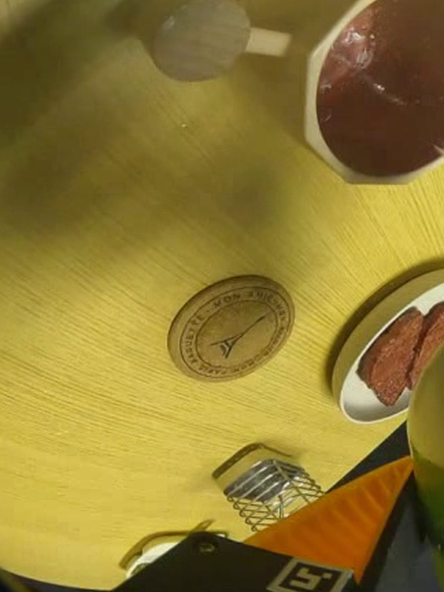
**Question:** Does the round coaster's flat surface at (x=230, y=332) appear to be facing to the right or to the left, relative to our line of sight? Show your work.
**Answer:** Normal (right, down, forward): [0.38, 0.56, -0.73]
Result: To the right.

